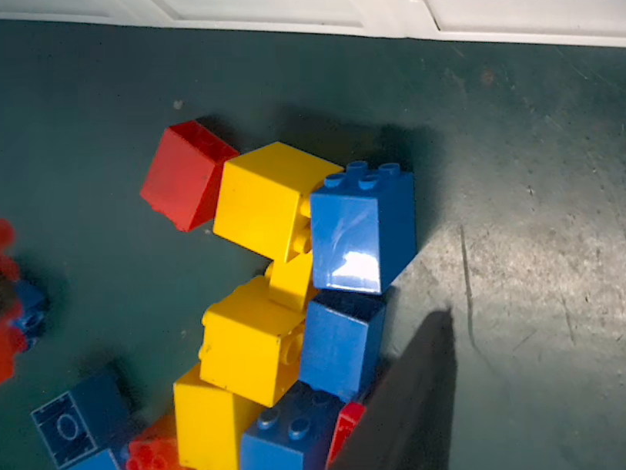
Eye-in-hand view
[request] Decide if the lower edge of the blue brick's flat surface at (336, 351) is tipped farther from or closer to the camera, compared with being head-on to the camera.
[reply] Farther
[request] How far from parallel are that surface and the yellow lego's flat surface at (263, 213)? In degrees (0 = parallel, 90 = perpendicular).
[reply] 1 degree
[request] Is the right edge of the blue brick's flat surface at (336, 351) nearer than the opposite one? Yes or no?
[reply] Yes
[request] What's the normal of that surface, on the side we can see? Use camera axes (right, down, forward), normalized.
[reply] (-0.55, 0.36, -0.76)
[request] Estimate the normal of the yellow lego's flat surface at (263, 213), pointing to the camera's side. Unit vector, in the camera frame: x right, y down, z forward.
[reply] (-0.55, 0.34, -0.76)
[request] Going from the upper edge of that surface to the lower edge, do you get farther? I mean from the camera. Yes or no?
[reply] Yes
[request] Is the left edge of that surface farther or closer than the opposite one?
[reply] Farther
